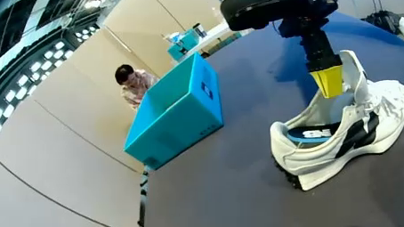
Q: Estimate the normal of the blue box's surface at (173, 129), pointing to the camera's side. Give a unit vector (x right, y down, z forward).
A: [0.04, 0.59, -0.81]
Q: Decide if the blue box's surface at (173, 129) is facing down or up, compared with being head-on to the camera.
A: down
